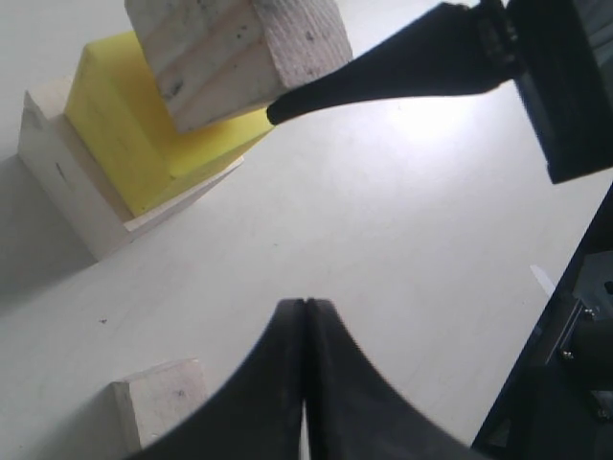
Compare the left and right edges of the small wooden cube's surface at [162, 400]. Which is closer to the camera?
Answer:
Left.
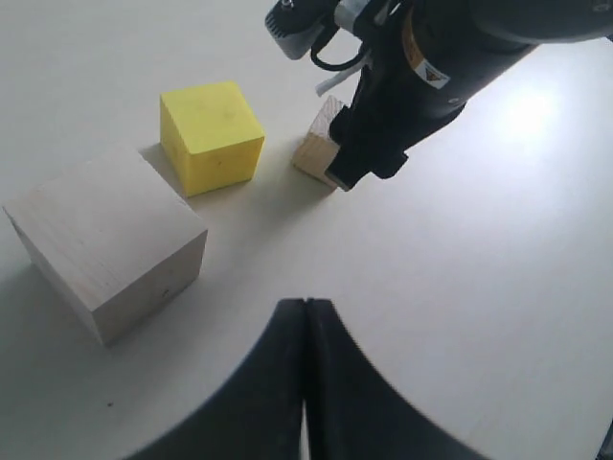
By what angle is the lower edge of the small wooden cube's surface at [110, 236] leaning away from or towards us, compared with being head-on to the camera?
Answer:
25 degrees towards.
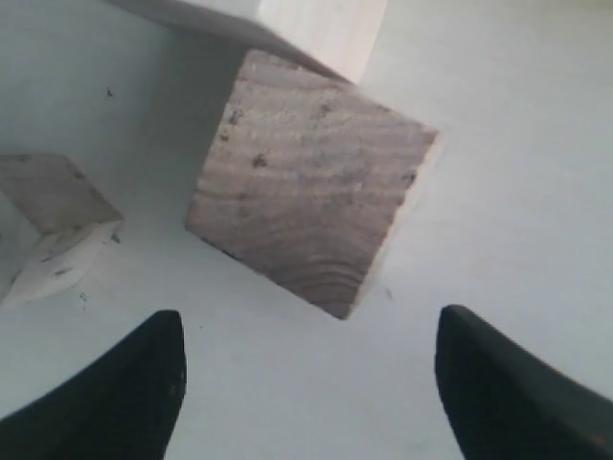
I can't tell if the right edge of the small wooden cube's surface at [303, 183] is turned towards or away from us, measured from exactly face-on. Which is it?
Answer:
Towards.
